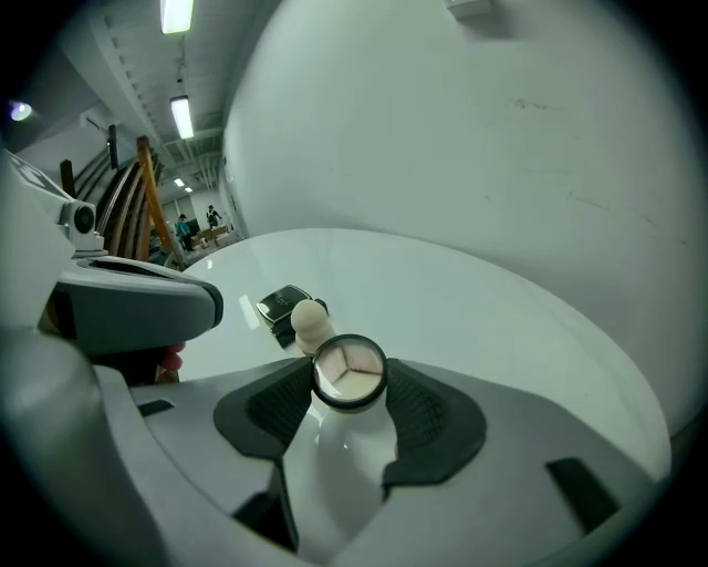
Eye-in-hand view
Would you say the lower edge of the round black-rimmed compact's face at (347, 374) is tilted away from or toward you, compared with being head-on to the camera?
toward

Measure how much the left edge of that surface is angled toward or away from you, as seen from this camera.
away by 4 degrees

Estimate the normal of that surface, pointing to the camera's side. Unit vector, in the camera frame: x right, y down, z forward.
(-0.03, -0.72, -0.70)

